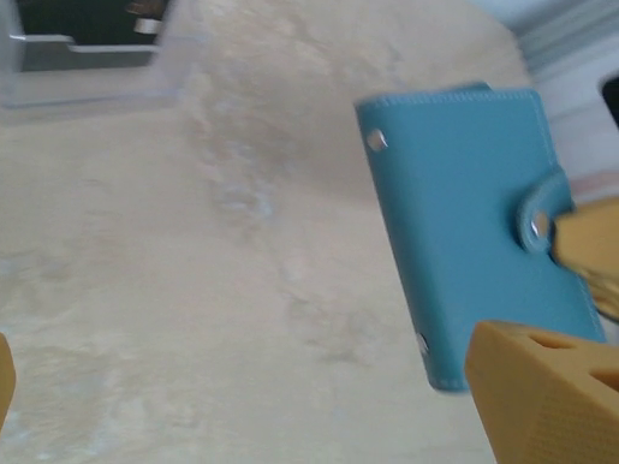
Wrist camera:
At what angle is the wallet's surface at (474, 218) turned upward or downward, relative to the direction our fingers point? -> Upward by 36 degrees.
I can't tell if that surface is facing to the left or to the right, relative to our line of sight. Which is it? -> To the right.
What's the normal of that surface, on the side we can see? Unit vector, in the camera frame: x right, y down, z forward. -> (0.41, -0.05, -0.91)
